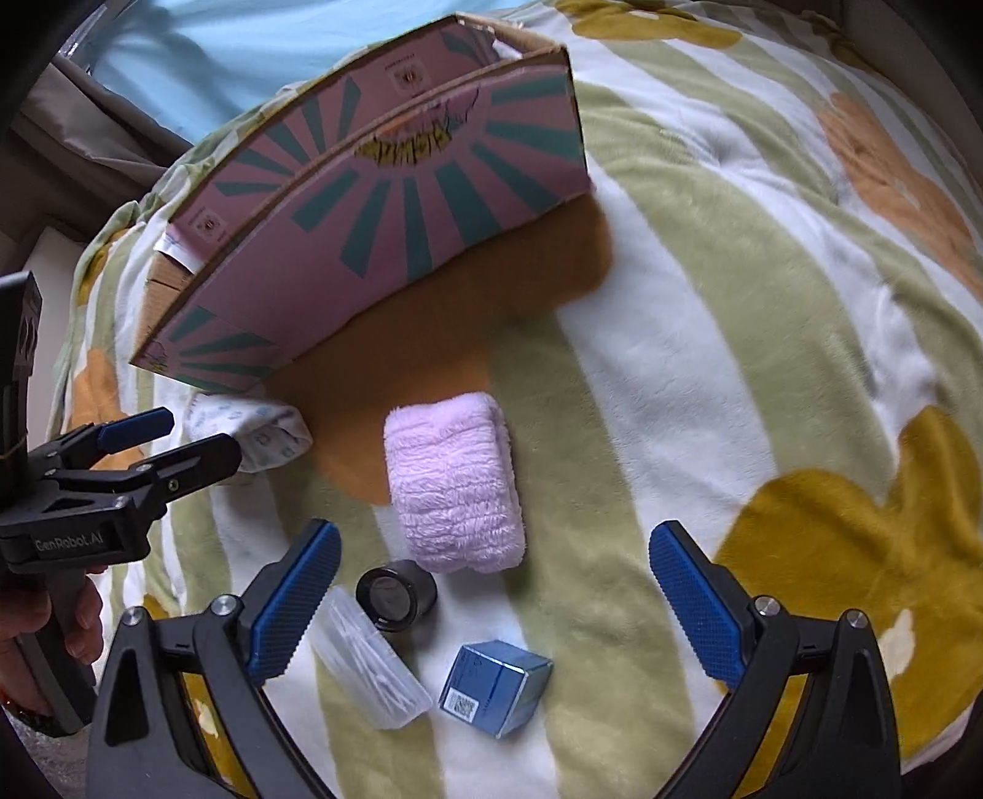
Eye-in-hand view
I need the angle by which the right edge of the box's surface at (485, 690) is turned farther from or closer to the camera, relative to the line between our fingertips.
27 deg closer.

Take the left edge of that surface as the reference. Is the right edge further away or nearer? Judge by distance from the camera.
Nearer.

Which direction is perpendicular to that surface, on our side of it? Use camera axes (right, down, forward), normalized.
(-0.45, -0.47, -0.76)

